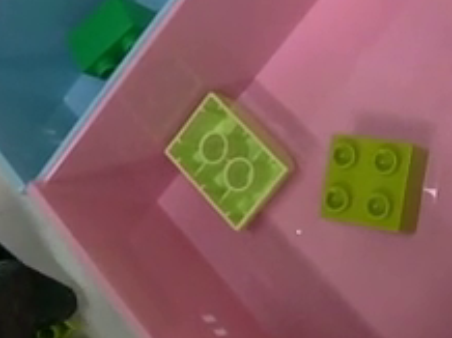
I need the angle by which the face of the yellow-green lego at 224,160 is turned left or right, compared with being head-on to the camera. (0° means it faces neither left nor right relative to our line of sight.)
Left by 27°
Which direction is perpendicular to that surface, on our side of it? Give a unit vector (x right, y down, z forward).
x=-0.45, y=-0.08, z=-0.89
